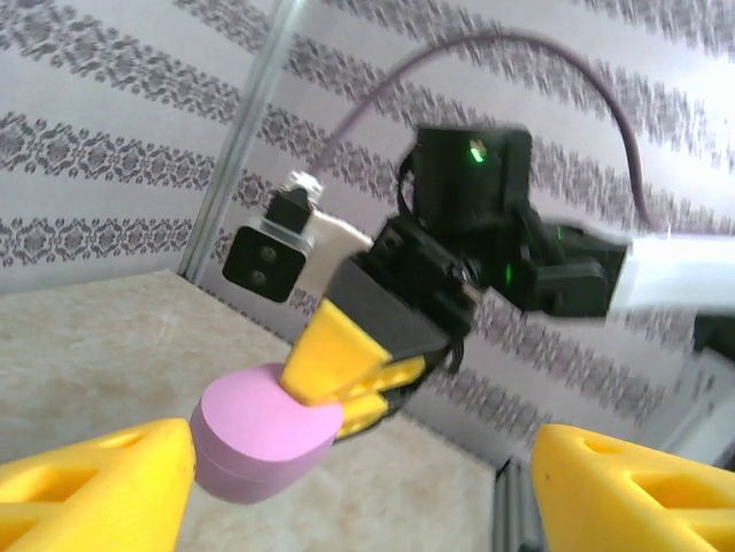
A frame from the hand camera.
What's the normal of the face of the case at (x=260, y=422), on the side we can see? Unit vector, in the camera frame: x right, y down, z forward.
x=0.47, y=-0.81, z=-0.34
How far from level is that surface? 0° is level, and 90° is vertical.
7 deg
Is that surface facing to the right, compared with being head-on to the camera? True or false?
true
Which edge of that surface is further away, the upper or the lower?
upper
